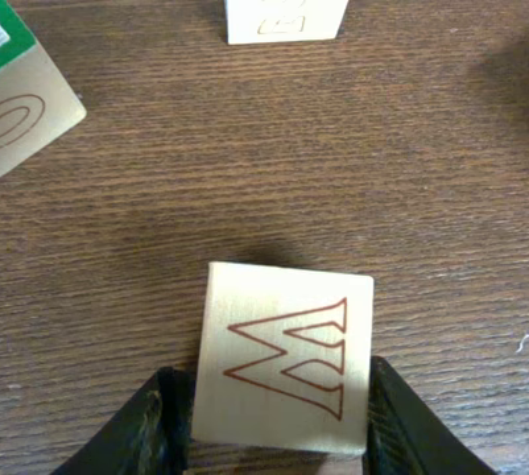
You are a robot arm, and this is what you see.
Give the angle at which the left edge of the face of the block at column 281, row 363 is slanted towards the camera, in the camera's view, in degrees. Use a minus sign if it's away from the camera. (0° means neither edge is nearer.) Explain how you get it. Normal (right, down, forward): (0.03, -0.20, -0.98)
Result: 4
